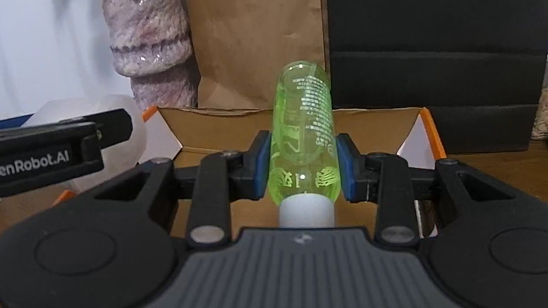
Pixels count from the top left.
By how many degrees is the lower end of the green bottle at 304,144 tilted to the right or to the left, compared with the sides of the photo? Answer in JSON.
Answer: {"direction": "right", "degrees": 1}
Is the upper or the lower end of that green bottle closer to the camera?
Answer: the lower end
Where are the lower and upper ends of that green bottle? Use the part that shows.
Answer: 305,227 and 303,61
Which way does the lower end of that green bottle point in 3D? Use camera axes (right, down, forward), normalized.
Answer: [-0.06, 0.76, -0.65]
